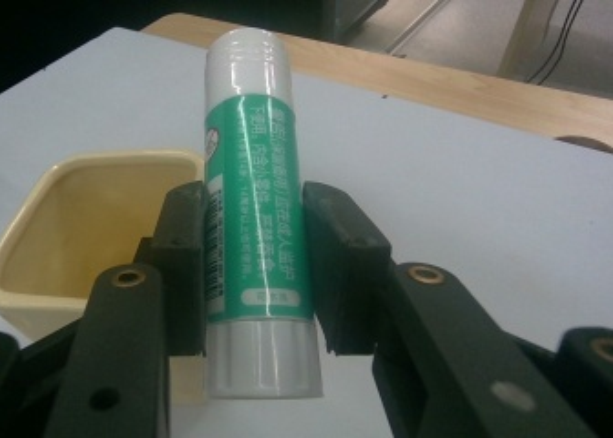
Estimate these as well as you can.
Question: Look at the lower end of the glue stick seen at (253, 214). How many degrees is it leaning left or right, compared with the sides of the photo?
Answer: right by 3°

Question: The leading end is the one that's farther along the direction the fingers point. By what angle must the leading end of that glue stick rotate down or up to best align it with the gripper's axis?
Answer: turn it down by 50°

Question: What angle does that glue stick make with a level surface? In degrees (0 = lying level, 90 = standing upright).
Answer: 18°

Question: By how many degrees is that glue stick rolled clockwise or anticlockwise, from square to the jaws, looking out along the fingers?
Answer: anticlockwise by 2°

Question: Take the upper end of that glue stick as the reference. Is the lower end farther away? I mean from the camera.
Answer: no

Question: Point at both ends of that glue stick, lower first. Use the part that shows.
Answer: (263, 397) and (243, 29)

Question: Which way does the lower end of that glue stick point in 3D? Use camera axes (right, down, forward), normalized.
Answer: x=0.10, y=0.92, z=-0.38

